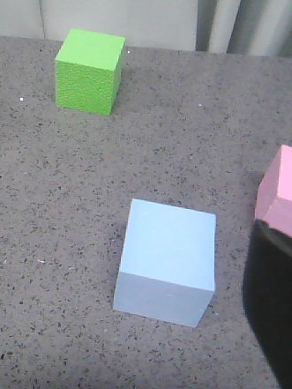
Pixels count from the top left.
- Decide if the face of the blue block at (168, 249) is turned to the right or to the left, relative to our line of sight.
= right
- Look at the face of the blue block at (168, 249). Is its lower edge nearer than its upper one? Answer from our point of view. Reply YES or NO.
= YES
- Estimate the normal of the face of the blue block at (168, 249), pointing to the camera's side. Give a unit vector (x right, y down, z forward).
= (0.13, -0.61, -0.78)
